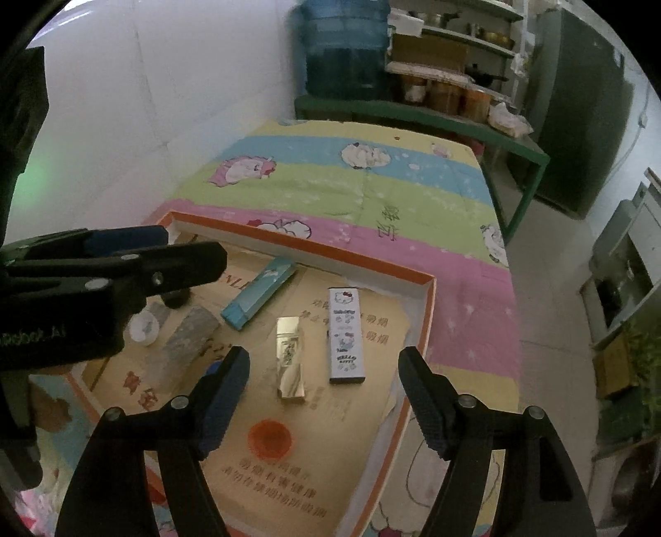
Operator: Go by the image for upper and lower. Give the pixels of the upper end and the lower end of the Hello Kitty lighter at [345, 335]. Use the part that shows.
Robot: [343, 287] and [347, 382]
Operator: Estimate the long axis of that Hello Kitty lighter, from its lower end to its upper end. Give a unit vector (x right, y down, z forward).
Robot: x=-0.01, y=-0.76, z=0.65
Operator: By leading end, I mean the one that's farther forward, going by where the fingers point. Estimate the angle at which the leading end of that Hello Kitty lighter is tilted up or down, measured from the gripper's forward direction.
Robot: 37° up
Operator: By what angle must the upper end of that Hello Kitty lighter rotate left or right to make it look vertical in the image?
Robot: turn it 3° right
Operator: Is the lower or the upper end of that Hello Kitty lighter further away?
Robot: upper
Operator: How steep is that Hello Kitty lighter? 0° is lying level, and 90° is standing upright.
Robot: 1°
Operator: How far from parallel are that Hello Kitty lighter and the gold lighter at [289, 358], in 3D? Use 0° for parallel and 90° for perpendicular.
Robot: 9°
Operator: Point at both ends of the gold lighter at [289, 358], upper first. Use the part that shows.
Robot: [286, 316] and [293, 400]
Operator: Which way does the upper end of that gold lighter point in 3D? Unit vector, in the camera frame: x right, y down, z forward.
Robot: x=-0.15, y=-0.79, z=0.59
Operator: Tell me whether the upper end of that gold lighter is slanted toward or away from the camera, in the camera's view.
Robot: away
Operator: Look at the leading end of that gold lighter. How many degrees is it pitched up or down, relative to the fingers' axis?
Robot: 41° up
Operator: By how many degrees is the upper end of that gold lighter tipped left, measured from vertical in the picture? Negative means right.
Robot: 5
